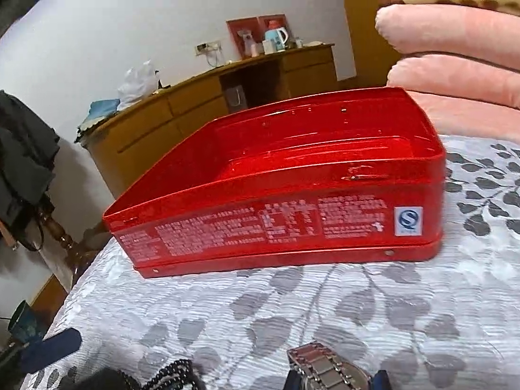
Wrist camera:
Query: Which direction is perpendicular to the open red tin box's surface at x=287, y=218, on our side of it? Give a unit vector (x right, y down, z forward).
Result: [-0.28, 0.51, -0.81]
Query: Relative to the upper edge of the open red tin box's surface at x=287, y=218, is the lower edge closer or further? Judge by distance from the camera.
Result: Further
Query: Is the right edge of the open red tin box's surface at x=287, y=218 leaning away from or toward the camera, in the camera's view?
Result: Toward the camera
